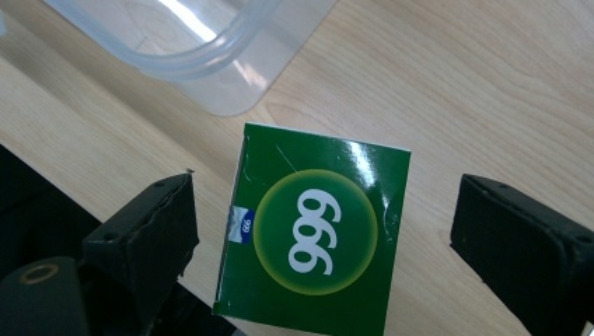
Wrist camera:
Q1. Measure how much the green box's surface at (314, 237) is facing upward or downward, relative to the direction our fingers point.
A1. Upward by 20°.

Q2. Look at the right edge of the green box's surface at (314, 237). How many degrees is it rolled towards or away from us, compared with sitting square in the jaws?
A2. 0°.

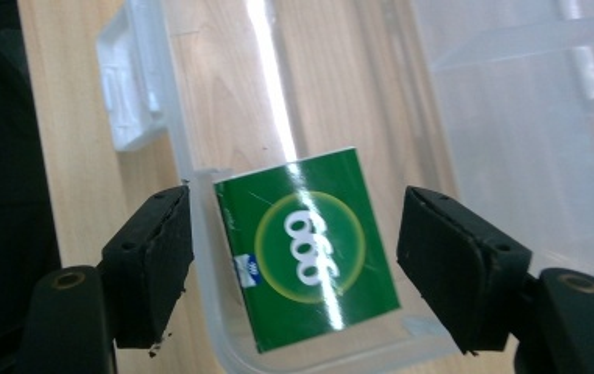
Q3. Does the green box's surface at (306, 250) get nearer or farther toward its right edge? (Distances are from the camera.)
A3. Farther.

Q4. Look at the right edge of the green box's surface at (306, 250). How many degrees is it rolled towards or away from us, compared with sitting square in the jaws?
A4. Away from us by 6°.

